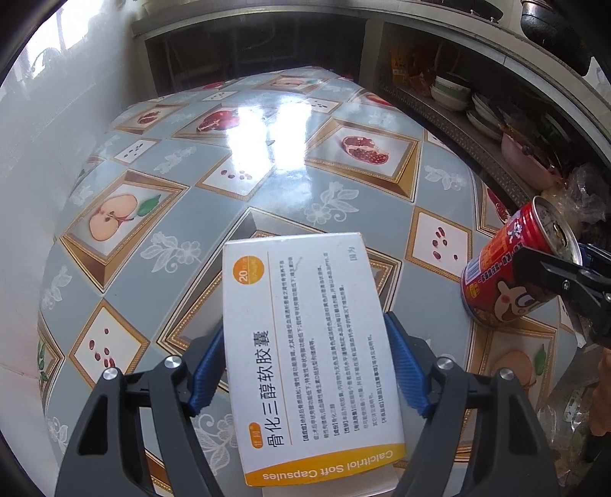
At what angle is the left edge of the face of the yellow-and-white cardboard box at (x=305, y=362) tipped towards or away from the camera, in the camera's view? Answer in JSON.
{"direction": "towards", "degrees": 5}
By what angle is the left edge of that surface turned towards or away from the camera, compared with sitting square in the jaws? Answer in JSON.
{"direction": "towards", "degrees": 4}
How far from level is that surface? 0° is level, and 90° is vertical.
4 degrees.
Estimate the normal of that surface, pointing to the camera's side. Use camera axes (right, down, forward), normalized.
[0.08, -0.50, -0.86]
